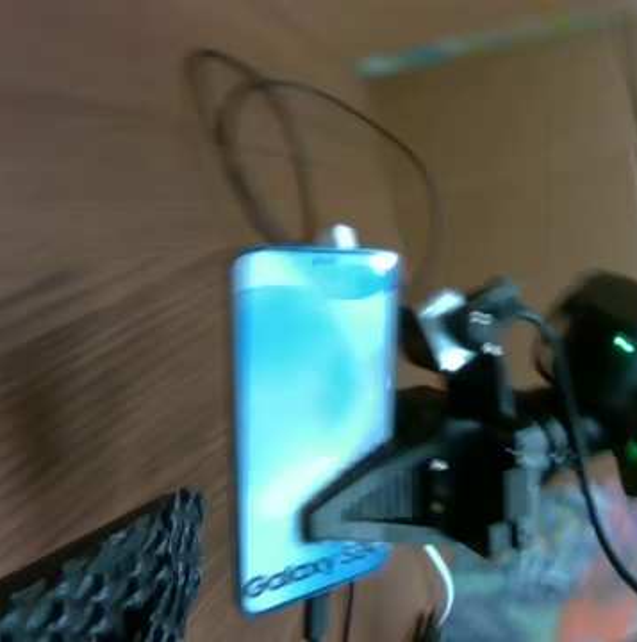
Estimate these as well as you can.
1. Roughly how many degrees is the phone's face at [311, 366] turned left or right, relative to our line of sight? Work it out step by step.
Normal (right, down, forward): x=0.45, y=0.18, z=-0.88
Result: Right by 27°
